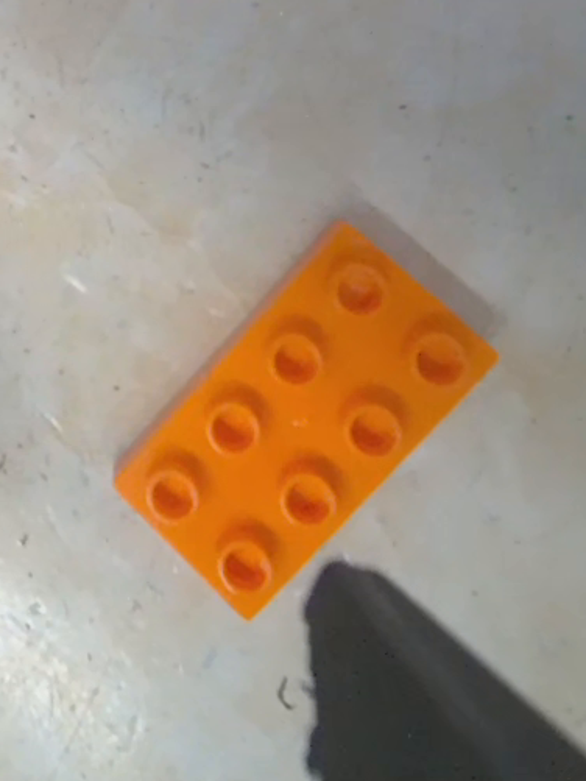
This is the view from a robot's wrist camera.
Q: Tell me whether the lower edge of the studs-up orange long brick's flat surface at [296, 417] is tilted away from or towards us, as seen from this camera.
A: away from us
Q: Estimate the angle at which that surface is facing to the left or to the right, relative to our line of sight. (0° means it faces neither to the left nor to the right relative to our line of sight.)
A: 5° to the right
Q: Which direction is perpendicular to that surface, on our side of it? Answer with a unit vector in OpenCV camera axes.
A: (0.09, 0.24, -0.97)
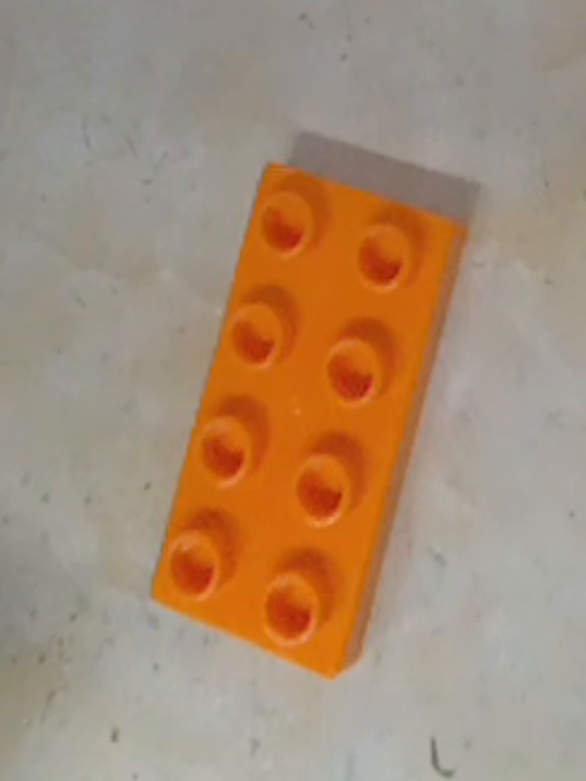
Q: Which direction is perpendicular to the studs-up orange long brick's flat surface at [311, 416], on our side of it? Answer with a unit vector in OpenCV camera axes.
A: (-0.36, 0.06, -0.93)
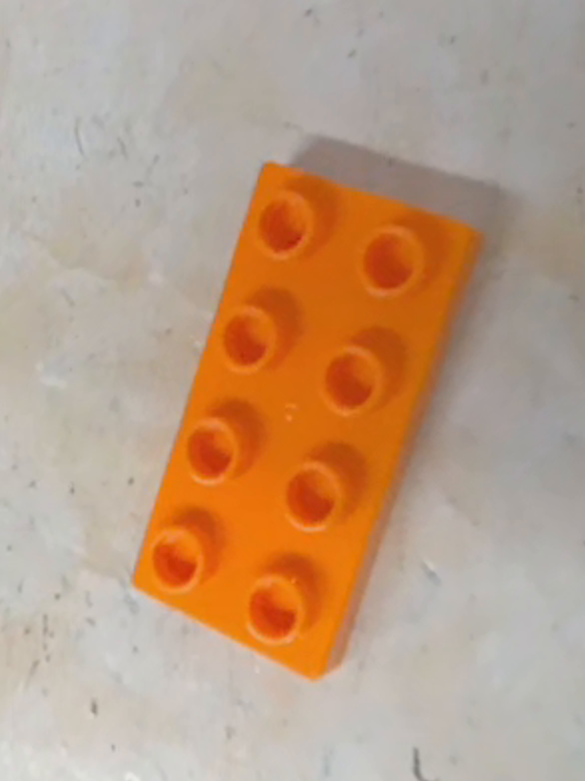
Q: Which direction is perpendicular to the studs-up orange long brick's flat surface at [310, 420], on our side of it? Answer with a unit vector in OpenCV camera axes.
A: (-0.34, 0.02, -0.94)
